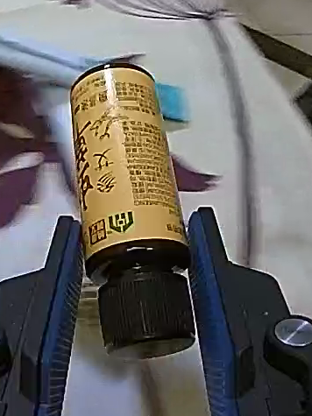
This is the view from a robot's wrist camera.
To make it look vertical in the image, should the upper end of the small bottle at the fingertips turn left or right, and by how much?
Turn it right by 9°
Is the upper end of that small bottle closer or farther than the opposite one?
Farther
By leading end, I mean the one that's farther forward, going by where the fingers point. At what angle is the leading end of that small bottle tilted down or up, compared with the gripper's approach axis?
Up by 40°
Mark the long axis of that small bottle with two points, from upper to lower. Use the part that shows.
[107, 63] and [152, 357]
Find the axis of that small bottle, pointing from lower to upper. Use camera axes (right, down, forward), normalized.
[-0.16, -0.91, 0.38]
